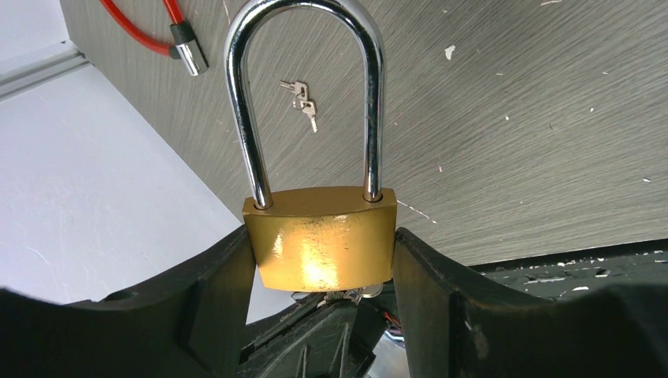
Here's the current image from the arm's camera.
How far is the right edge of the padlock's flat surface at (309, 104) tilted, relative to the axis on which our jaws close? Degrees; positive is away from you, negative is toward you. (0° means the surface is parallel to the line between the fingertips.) -36
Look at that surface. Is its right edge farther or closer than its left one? Closer.
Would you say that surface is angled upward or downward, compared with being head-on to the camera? Down.
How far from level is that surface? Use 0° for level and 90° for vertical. 0°.
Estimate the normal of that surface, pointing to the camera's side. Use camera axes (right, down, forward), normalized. [-0.58, 0.59, -0.55]
